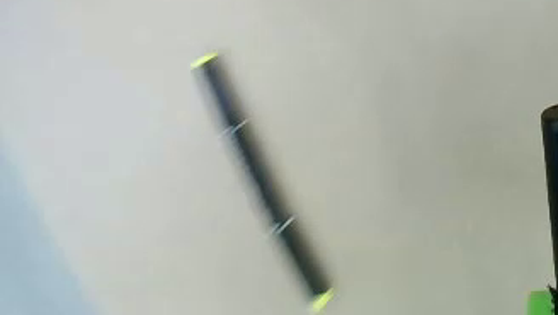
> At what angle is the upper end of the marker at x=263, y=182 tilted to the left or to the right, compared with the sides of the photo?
left by 26 deg
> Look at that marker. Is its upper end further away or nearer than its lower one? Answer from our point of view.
nearer
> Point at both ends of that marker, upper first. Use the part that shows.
x=205, y=55 and x=329, y=306
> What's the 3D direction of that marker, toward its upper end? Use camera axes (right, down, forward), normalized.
[-0.42, -0.87, -0.26]
